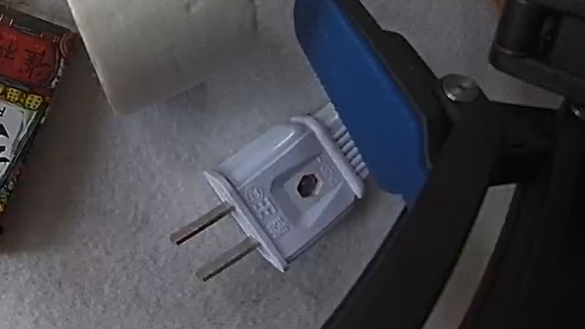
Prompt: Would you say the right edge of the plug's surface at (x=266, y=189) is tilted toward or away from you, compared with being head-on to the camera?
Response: away

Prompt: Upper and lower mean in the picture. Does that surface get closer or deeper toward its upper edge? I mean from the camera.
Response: closer

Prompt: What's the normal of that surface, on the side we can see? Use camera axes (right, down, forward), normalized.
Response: (0.44, 0.10, -0.89)

